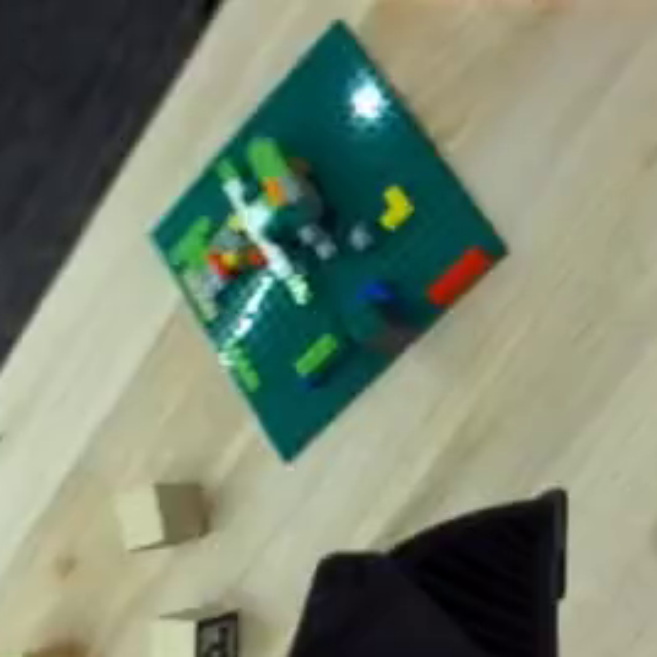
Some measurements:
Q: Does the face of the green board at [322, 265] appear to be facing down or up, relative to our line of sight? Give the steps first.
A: Normal (right, down, forward): (-0.61, -0.14, -0.78)
Result: Up
